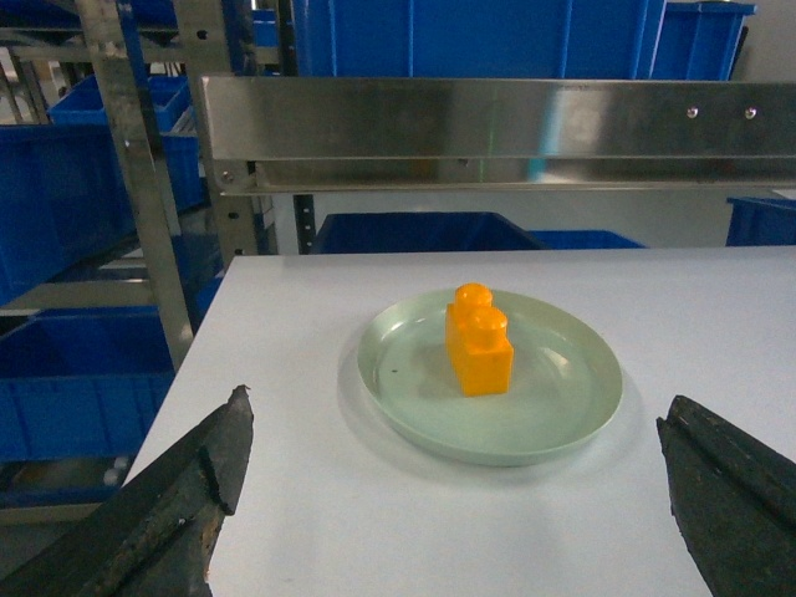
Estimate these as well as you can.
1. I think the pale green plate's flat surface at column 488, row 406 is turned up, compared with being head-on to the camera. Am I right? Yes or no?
yes
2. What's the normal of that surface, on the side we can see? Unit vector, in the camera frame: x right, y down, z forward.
x=-0.01, y=-0.84, z=-0.55
